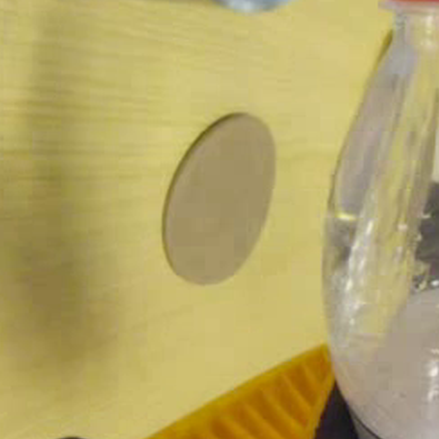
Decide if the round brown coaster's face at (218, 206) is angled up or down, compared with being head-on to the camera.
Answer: down
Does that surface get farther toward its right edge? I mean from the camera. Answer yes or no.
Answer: yes
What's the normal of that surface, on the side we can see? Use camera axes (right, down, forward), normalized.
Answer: (0.81, 0.20, -0.55)
